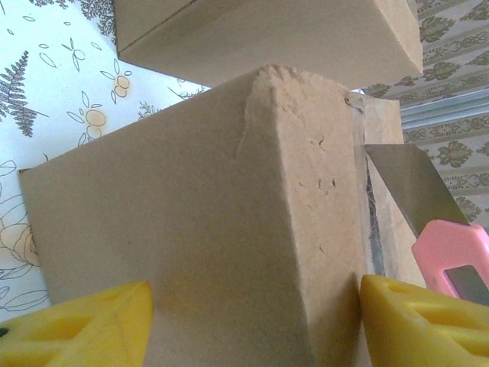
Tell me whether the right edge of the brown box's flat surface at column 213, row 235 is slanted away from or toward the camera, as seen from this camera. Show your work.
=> Normal (right, down, forward): [-0.58, 0.12, -0.80]
Result: toward the camera
